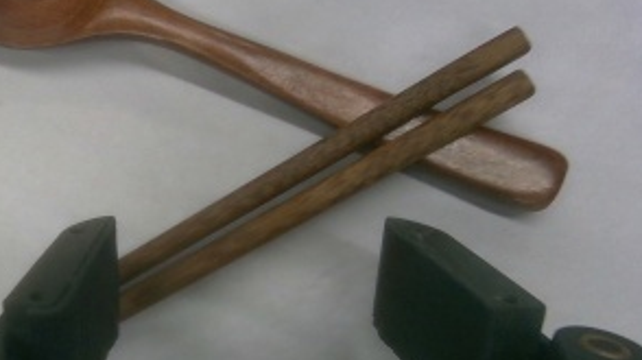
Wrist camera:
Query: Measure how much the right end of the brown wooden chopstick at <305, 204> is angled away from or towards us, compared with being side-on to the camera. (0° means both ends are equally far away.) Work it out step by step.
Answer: Ends: right <530, 82>; left <117, 307>
Axis, left to right (right, down, forward): x=0.86, y=-0.48, z=0.16
Result: 8° away from us.
